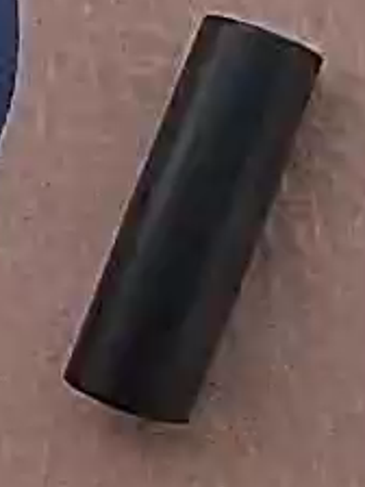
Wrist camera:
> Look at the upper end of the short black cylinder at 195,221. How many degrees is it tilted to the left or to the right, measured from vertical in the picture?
20° to the right
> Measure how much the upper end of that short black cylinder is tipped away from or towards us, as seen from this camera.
4° towards us
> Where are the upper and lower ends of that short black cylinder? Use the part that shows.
262,28 and 126,412
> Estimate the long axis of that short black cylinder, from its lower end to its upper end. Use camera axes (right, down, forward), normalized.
(0.33, -0.94, -0.09)
